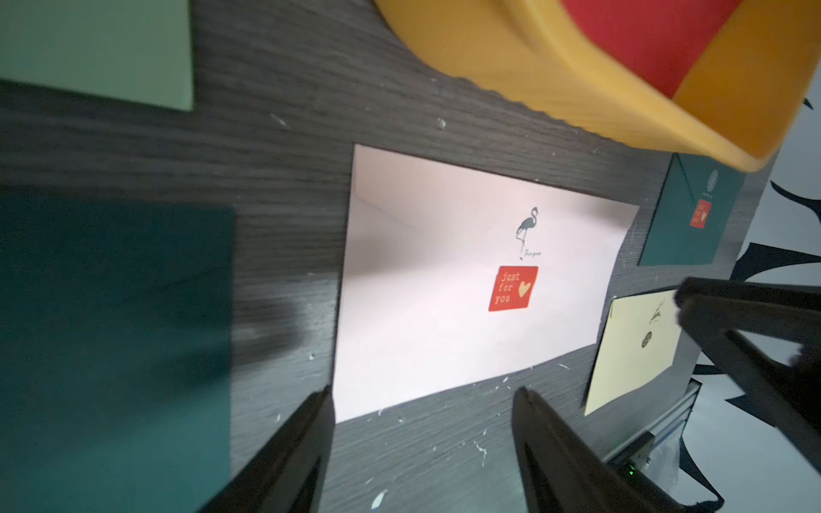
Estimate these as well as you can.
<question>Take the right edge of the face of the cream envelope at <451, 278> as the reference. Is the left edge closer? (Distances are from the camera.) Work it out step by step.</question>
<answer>Normal (right, down, forward): x=0.49, y=0.30, z=-0.82
Result: Yes.</answer>
